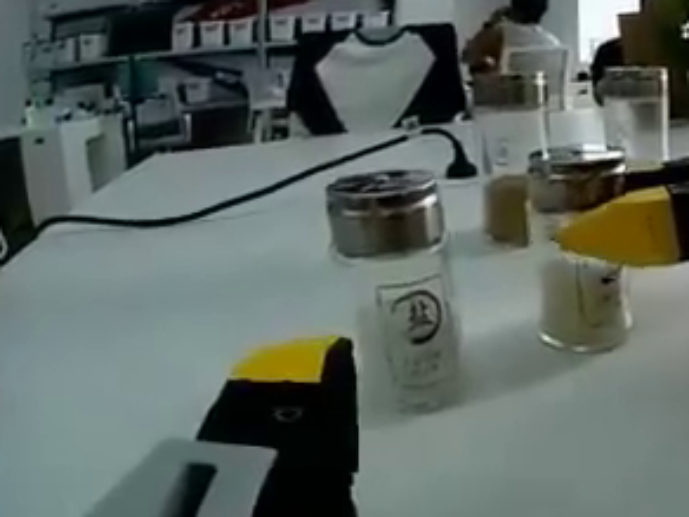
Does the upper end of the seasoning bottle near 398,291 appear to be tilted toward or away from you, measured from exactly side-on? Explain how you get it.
Ends: upper 380,170; lower 427,409
Axis, lower to upper (right, down, forward): x=-0.16, y=-0.94, z=-0.30
Result: Toward me
